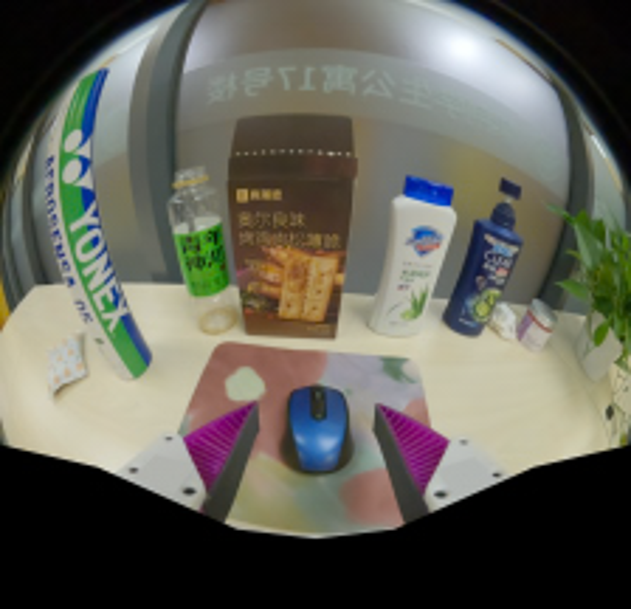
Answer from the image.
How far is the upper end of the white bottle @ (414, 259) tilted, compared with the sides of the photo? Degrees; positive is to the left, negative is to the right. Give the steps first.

Ends: upper (431, 181); lower (390, 337)
Result: -15

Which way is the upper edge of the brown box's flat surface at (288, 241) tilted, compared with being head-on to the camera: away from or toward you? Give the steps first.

Normal (right, down, forward): [-0.03, 0.61, -0.80]
Result: toward

